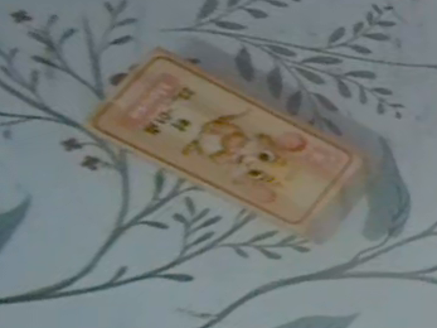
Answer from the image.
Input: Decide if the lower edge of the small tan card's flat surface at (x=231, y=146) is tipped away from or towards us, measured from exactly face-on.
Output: towards
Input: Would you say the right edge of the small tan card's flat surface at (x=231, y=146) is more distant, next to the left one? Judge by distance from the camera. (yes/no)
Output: no
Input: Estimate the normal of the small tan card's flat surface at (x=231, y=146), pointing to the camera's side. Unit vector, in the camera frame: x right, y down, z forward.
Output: (-0.36, -0.31, -0.88)
